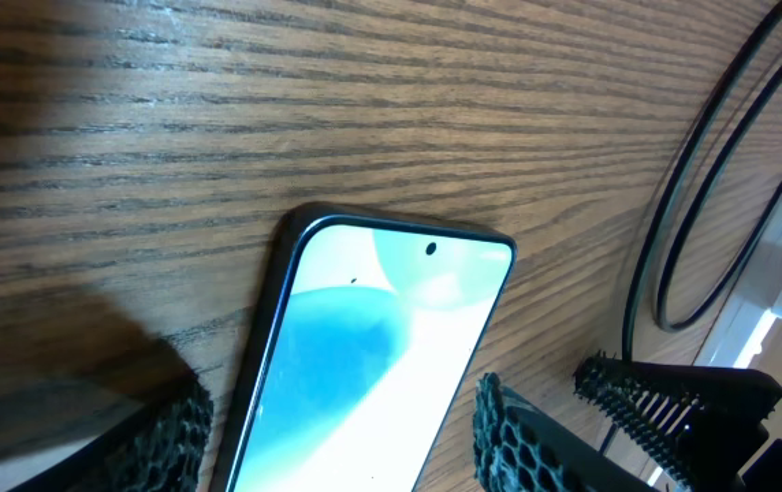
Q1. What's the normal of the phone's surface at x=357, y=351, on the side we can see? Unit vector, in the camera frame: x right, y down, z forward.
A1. x=0.59, y=0.39, z=-0.71

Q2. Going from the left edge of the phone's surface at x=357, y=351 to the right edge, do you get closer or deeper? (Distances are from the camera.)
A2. Deeper

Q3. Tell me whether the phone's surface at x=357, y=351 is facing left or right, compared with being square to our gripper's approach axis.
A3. Right

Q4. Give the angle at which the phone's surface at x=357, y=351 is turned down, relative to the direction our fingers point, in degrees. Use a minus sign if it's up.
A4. 1

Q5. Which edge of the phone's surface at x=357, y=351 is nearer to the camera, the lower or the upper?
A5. Upper

